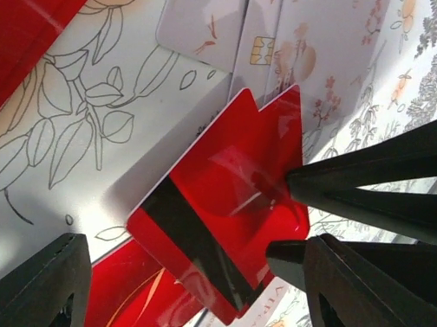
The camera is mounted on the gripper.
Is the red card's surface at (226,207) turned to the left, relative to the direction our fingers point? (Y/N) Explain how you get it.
Normal (right, down, forward): (0.68, 0.35, -0.64)
Fingers: (-0.05, -0.53, 0.85)
Result: N

